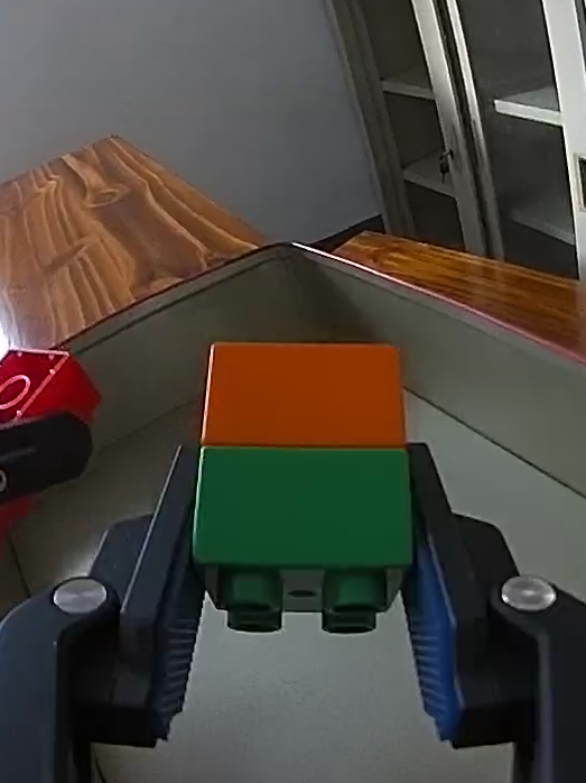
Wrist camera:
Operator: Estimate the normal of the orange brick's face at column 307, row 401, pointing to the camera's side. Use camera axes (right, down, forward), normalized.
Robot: (-0.02, -0.51, -0.86)
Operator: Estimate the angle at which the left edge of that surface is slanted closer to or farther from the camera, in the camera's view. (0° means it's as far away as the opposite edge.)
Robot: 0 deg
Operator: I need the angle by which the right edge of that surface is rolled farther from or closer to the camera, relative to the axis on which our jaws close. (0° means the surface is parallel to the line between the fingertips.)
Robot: closer by 1 deg
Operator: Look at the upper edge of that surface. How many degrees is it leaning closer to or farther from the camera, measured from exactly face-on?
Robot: farther by 30 deg
